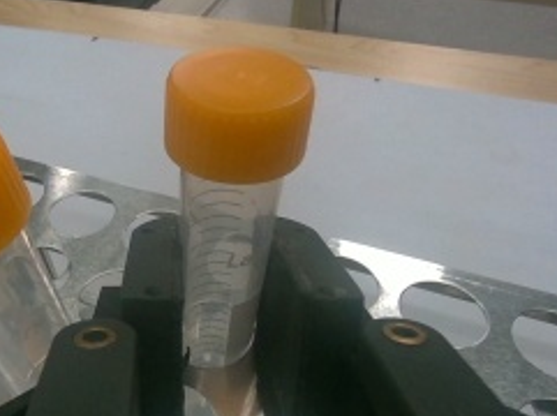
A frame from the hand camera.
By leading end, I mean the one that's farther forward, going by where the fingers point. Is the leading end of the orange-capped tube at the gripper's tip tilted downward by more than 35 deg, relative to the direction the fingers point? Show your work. Ends: lower (218, 368); upper (242, 48)
Axis, upper to lower (right, down, forward): x=-0.12, y=0.69, z=0.72
Fingers: x=-0.18, y=-0.20, z=0.96
Result: Yes.
